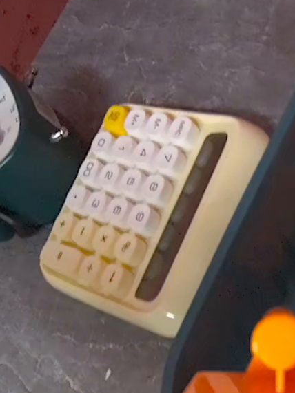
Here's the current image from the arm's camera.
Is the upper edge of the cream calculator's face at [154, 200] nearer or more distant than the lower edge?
More distant
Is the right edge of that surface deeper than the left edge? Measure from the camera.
No
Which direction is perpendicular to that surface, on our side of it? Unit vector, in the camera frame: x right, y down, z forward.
[-0.52, -0.48, -0.70]
